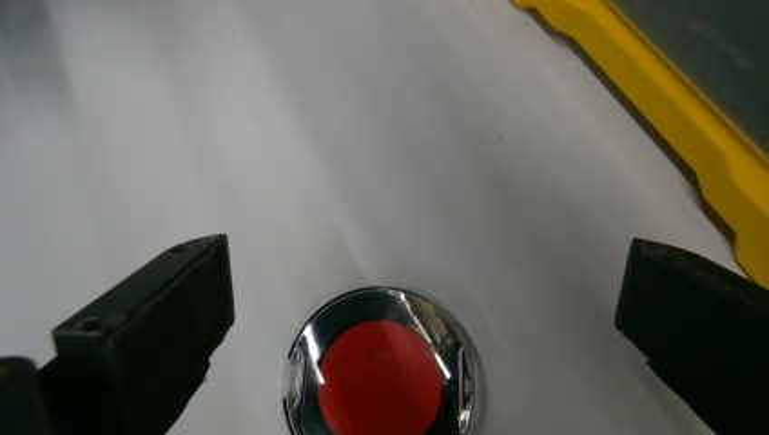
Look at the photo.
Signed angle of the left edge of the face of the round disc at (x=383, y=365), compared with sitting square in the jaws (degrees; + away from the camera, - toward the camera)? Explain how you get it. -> Normal (right, down, forward): x=-0.03, y=-0.31, z=-0.95
Line between the fingertips: x=1.00, y=0.01, z=0.01
Result: 2
